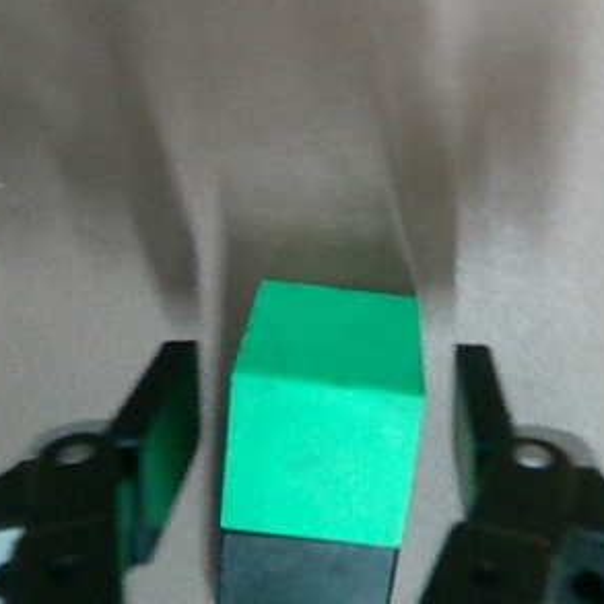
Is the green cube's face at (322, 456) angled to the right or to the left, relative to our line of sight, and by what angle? 5 degrees to the left
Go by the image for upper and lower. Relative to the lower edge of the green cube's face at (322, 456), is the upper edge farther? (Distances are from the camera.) no
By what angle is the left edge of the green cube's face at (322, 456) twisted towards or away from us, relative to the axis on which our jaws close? 1 degree away from us
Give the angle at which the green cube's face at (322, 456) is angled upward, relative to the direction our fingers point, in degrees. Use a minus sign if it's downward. -11
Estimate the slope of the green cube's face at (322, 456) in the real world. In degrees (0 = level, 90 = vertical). 1 degree
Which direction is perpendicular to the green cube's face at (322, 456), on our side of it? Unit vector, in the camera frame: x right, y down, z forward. [-0.09, 0.48, -0.87]
